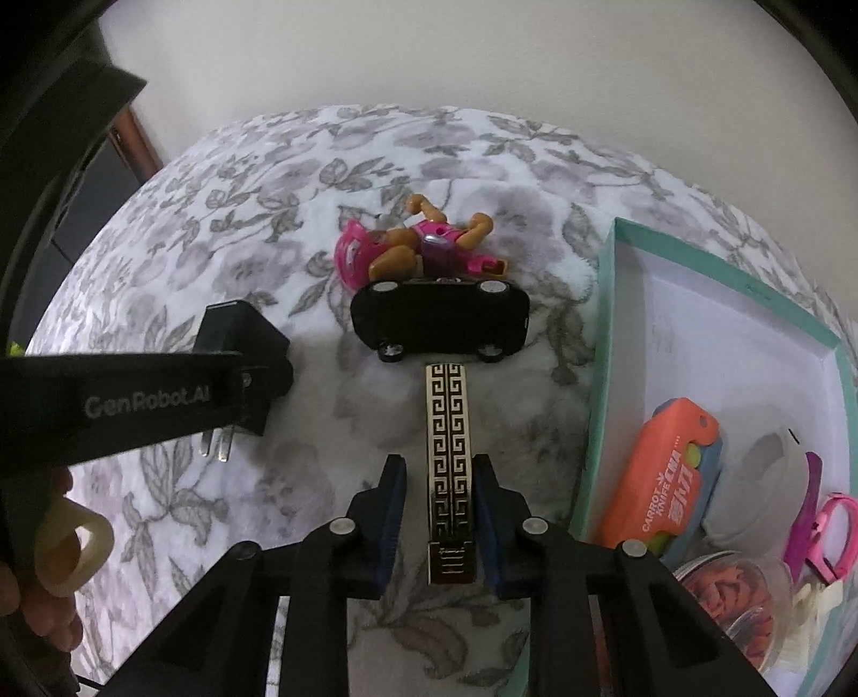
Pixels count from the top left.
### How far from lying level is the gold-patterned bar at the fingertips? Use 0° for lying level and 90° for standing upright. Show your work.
Ends: upper (443, 363); lower (454, 583)
Axis, lower to upper (right, down, forward): (-0.04, -0.88, 0.47)
Up: (-0.10, -0.49, -0.86)
Result: 2°

